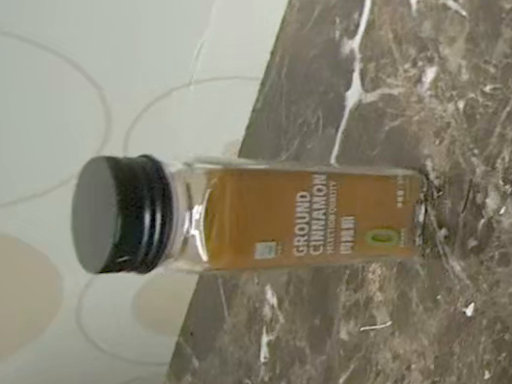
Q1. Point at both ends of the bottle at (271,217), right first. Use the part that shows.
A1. (424,220) and (71,213)

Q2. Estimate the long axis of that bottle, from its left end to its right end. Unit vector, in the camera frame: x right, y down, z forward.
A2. (0.95, 0.07, 0.31)

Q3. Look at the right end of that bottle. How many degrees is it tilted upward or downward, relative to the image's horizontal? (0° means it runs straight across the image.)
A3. 1 degree down

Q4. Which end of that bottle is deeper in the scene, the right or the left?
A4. right

